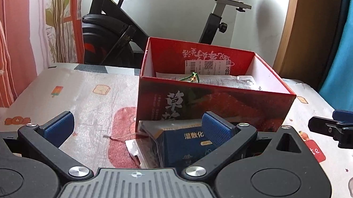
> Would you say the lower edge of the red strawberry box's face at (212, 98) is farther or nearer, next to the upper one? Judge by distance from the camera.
farther
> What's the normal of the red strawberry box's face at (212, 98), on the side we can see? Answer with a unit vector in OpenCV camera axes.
[0.04, 0.55, -0.84]
